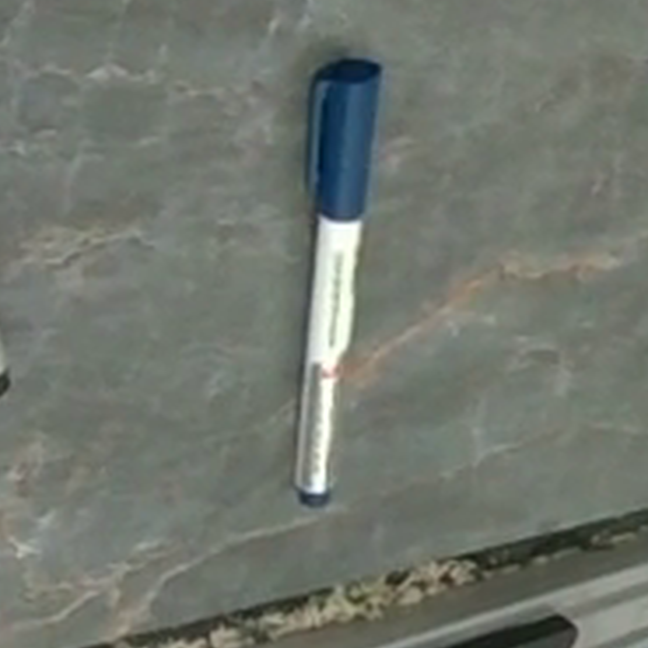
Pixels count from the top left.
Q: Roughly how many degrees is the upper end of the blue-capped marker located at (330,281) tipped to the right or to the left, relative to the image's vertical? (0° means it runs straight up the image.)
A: 5° right
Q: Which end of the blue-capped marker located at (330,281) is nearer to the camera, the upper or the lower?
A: upper
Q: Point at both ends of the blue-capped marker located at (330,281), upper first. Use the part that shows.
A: (351,58) and (310,506)
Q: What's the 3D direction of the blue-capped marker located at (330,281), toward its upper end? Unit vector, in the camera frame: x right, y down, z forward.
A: [0.06, -0.76, -0.64]
